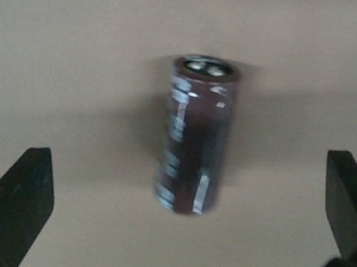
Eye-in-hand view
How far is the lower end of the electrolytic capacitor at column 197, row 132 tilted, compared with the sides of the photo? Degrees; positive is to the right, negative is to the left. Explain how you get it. Ends: lower column 187, row 215; upper column 206, row 55
Result: -7
